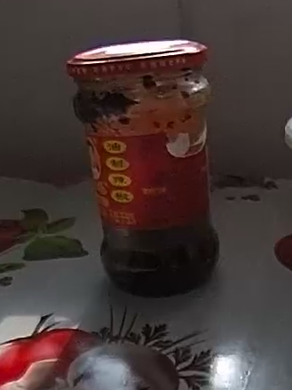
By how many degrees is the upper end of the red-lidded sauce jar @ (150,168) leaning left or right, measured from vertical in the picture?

left by 6 deg

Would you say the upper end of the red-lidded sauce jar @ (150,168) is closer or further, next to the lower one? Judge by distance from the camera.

closer

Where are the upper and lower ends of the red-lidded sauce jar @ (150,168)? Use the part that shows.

(137,42) and (163,296)

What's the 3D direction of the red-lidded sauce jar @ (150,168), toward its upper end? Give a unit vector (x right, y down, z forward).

(-0.10, -0.93, -0.36)

